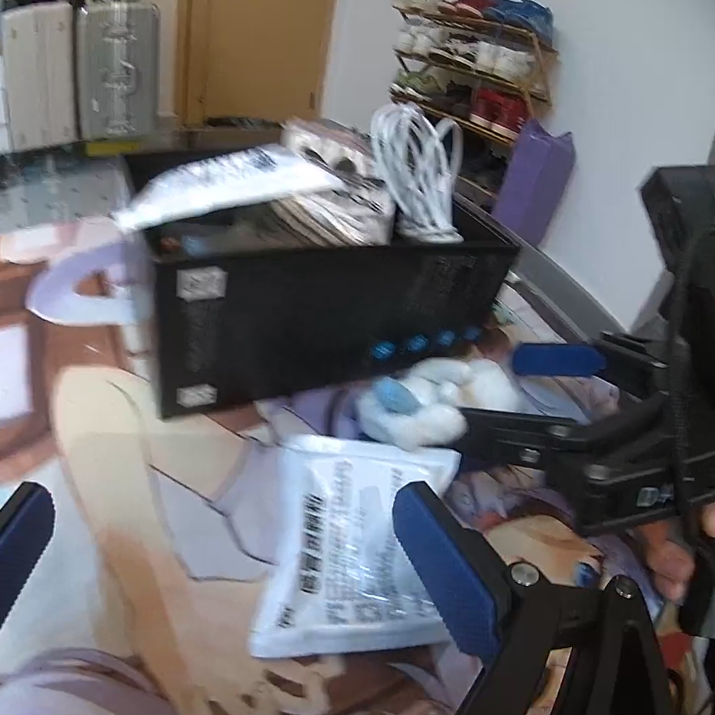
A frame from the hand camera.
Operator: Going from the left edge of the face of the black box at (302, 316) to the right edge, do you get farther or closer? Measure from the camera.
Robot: Farther.
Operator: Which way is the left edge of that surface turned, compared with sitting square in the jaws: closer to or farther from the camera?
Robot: Closer to the camera.
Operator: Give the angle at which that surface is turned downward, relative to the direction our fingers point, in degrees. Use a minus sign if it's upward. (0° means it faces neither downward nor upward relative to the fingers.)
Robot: 31
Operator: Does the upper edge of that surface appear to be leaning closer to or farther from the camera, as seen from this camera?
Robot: Closer to the camera.
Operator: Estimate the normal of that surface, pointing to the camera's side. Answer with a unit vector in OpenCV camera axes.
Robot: (0.49, 0.68, -0.54)
